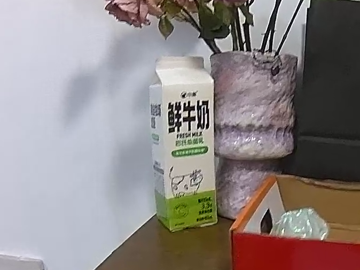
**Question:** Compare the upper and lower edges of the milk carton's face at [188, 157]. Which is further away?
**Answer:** the lower edge

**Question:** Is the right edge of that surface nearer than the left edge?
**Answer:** no

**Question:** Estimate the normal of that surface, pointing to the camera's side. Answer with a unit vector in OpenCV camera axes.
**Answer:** [0.29, 0.09, -0.95]

